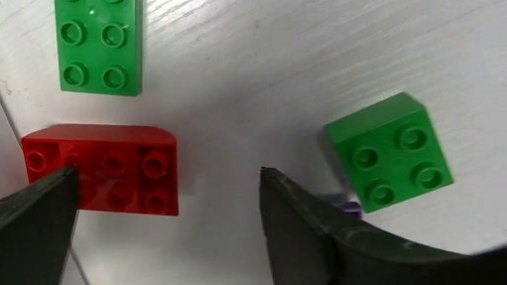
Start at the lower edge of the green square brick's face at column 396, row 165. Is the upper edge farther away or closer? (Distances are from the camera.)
closer
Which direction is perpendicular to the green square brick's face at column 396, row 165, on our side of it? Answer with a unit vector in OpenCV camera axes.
(0.00, 0.38, -0.92)
